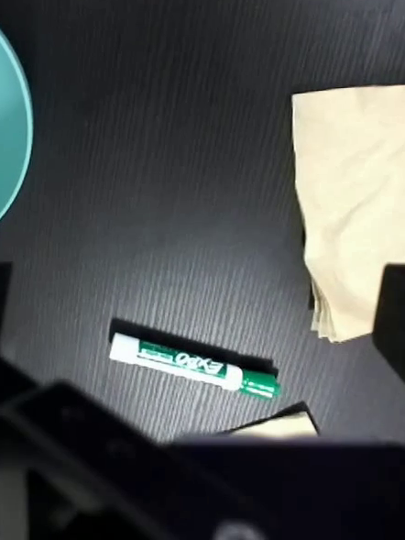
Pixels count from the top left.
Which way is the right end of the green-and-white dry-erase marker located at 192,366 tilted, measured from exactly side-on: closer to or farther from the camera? Farther from the camera
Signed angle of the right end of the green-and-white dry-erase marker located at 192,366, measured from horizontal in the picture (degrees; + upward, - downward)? -16
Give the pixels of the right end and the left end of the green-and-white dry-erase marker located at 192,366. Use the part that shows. 280,391 and 110,343
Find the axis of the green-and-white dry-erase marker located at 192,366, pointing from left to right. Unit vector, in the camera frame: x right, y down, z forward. [0.95, 0.26, 0.20]
